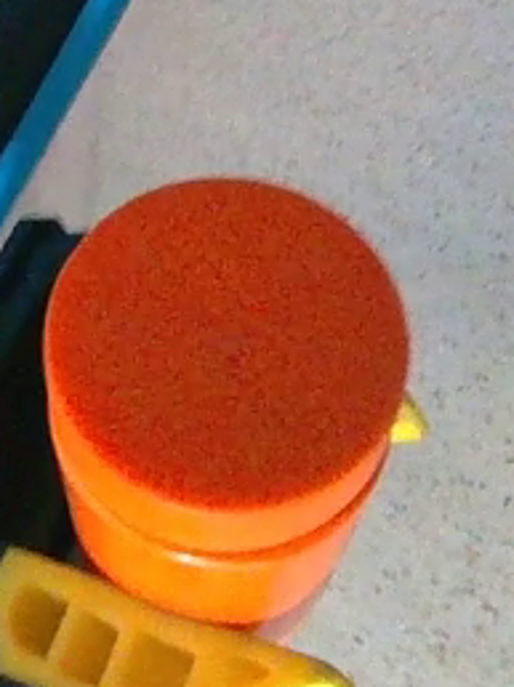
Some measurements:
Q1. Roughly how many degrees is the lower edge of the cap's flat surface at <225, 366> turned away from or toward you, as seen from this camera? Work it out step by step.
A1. Normal (right, down, forward): (0.08, -0.41, -0.91)
Result: toward me by 23°

